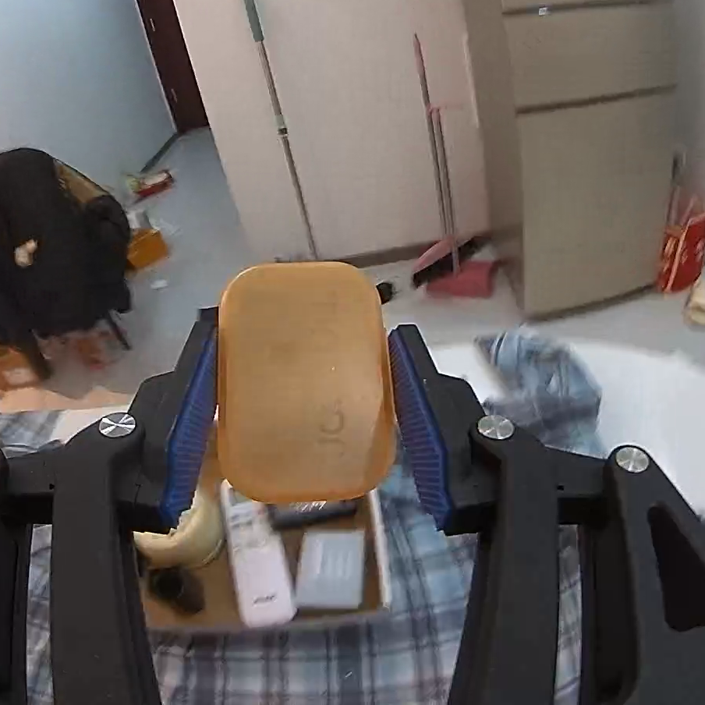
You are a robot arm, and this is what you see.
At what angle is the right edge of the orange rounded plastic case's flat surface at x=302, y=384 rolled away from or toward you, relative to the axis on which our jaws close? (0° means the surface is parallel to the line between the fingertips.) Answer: 0 degrees
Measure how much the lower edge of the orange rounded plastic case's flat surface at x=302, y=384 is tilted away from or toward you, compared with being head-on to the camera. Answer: 1 degree toward
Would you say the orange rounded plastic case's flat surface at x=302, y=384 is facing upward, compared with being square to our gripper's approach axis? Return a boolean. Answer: true
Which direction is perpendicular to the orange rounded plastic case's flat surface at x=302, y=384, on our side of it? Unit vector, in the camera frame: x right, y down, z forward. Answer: [0.11, -0.09, -0.99]
